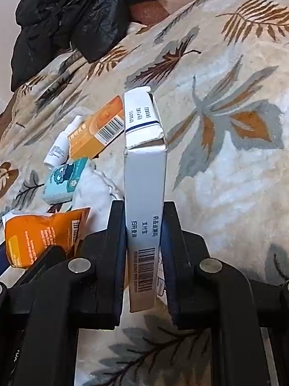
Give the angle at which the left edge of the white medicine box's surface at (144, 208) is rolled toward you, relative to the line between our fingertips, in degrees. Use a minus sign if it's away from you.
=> 3
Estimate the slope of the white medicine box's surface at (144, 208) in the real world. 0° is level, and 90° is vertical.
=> 79°.
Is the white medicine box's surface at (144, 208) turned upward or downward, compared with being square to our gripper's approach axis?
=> Down.
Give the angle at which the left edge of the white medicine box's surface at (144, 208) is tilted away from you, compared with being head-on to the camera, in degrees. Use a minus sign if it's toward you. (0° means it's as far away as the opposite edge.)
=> -5
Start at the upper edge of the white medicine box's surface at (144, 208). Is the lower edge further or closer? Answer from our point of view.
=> Further.
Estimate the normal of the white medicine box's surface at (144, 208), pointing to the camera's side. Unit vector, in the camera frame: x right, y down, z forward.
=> (0.08, 0.56, -0.82)
